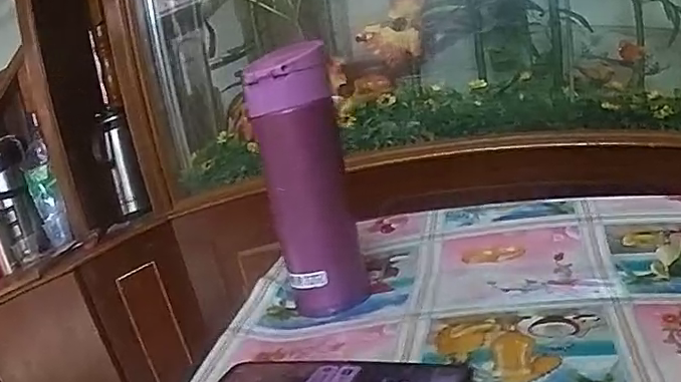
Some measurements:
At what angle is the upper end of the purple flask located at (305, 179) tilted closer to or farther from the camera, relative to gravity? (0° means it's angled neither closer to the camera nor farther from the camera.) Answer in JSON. {"direction": "none", "degrees": 0}
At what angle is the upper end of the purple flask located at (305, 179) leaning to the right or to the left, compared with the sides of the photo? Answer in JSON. {"direction": "left", "degrees": 11}
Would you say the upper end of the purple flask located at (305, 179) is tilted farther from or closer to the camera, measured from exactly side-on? closer
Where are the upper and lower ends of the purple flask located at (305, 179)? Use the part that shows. (281, 47) and (335, 314)
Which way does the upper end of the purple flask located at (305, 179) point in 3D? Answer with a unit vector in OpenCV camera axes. x=-0.20, y=-0.96, z=-0.19
